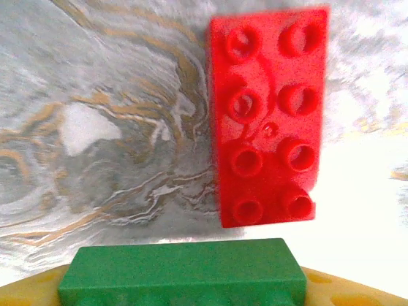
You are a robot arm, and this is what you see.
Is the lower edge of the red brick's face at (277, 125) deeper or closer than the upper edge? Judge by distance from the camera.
deeper
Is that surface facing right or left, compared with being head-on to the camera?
right
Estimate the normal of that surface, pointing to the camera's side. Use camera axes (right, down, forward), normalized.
[0.07, 0.23, -0.97]
